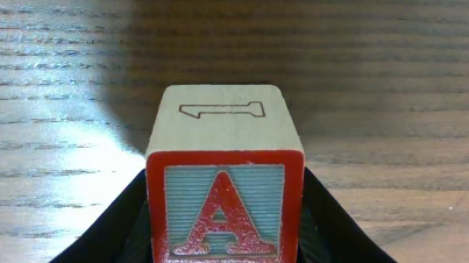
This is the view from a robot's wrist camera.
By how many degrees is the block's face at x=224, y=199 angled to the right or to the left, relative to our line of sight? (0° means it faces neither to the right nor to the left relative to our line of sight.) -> 2° to the right.
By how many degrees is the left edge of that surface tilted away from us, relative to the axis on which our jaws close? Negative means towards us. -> -2
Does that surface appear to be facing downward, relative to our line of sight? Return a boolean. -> True
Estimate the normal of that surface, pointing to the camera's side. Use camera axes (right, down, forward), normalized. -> [0.06, 0.39, -0.92]
